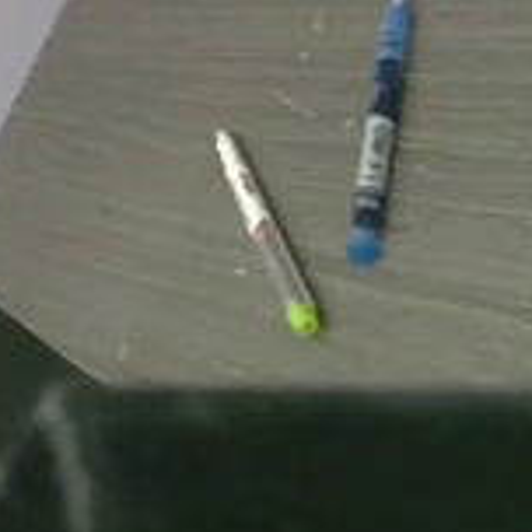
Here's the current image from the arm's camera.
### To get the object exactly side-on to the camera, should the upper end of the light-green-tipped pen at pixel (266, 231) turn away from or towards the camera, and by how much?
turn it 50 degrees towards the camera

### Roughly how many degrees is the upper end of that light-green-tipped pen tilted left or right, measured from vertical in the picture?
25 degrees left

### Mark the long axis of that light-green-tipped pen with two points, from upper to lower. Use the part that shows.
(218, 129) and (315, 338)

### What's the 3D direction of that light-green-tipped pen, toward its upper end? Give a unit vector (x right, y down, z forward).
[-0.25, -0.61, 0.75]

